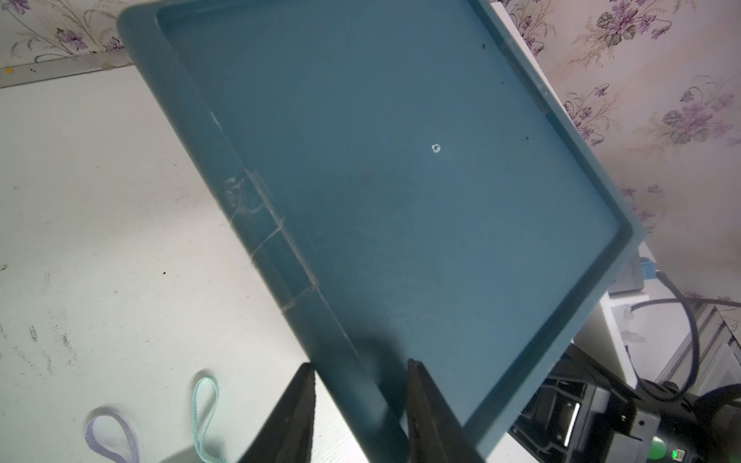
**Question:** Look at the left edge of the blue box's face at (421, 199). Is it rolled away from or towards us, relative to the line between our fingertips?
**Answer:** Towards us.

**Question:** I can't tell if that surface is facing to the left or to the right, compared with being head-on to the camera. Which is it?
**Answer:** To the right.

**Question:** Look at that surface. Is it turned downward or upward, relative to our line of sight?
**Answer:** Upward.

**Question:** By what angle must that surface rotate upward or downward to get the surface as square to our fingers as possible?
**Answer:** Turn it downward by 42°.

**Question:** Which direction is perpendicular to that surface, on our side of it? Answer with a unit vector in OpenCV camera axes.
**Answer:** (0.32, -0.24, -0.92)

